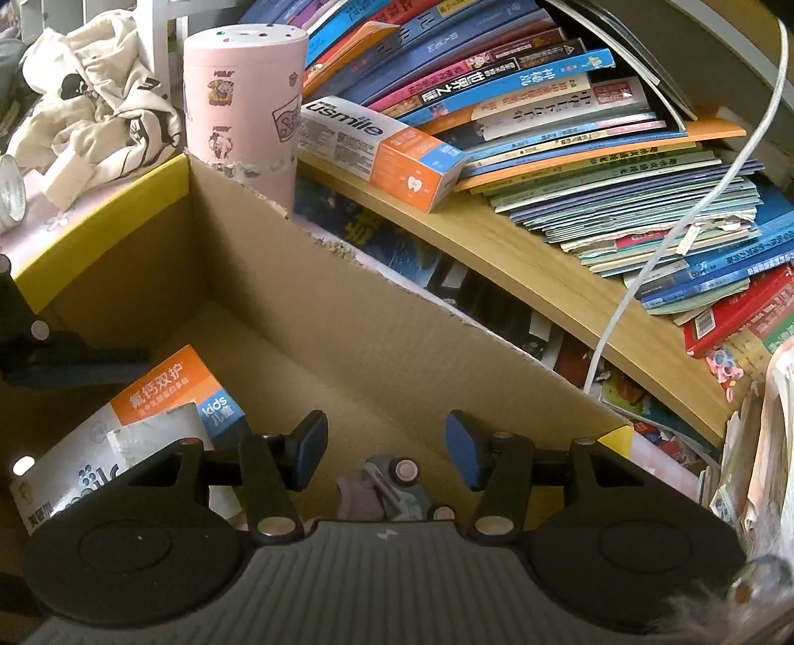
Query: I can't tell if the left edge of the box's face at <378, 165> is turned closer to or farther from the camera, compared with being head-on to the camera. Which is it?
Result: farther from the camera
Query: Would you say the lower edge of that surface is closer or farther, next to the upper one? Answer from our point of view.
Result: farther
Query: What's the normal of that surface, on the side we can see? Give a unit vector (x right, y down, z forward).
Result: [-0.45, 0.56, -0.69]
